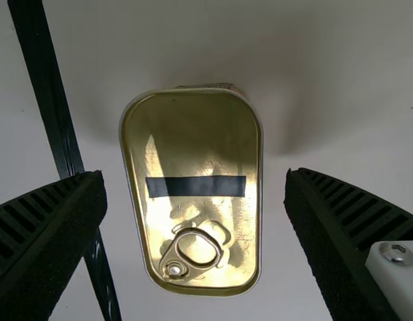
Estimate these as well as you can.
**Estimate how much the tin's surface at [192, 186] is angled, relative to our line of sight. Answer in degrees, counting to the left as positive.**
11

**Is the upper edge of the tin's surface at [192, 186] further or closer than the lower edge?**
Closer

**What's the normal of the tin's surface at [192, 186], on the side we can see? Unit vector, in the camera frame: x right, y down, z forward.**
x=-0.12, y=0.36, z=-0.93

